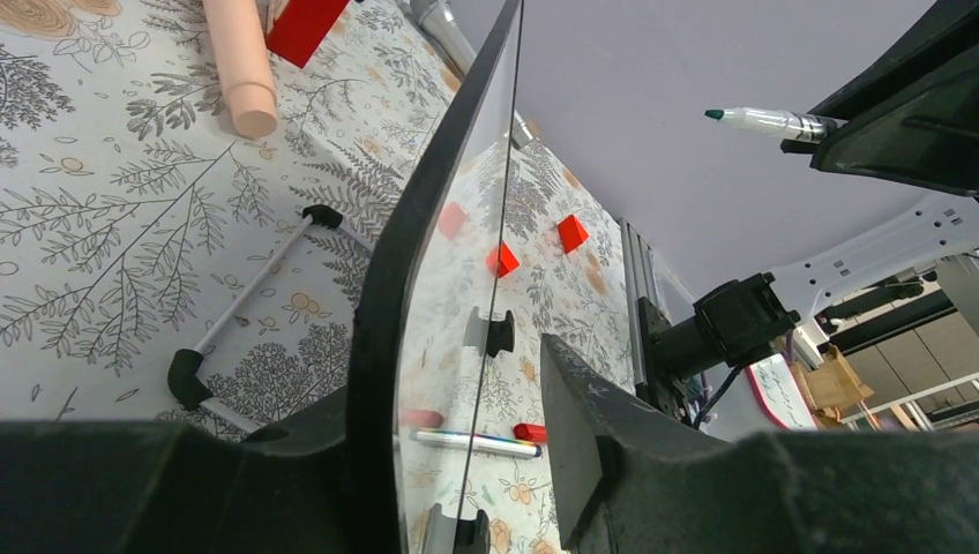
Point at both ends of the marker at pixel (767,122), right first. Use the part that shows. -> (836,133) and (704,111)
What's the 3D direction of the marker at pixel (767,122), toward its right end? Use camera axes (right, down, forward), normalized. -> [0.95, 0.02, 0.32]
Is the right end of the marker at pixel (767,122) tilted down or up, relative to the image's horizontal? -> down
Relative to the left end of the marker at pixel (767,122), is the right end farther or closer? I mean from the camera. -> farther
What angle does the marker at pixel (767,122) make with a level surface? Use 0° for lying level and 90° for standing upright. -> 29 deg
